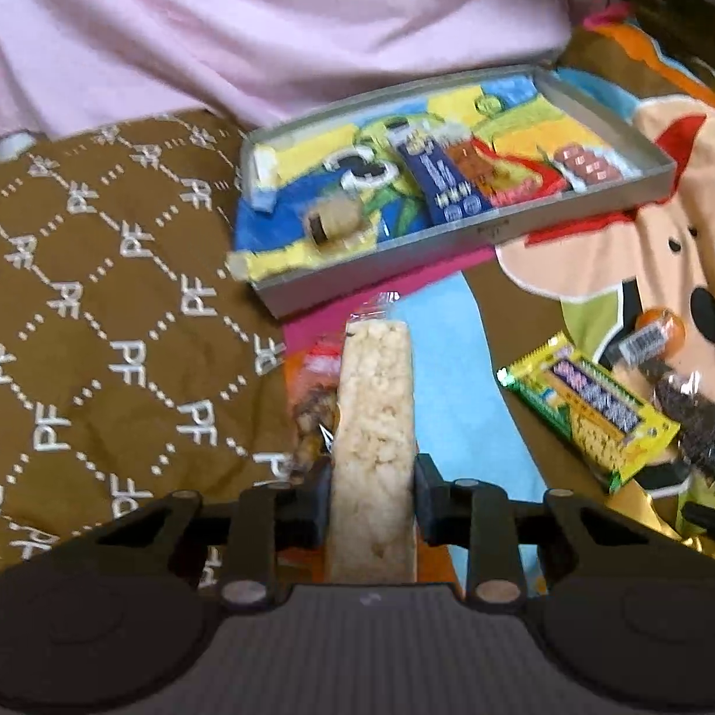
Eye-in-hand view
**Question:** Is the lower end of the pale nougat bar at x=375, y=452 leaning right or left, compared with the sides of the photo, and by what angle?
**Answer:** Left by 2°.

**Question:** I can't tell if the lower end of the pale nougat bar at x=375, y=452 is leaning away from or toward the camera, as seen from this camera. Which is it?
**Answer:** Toward the camera.

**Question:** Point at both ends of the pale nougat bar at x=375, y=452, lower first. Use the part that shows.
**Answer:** x=370, y=584 and x=380, y=319

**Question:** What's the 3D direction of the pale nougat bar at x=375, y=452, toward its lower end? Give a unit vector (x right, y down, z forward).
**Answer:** [-0.06, 0.71, -0.70]

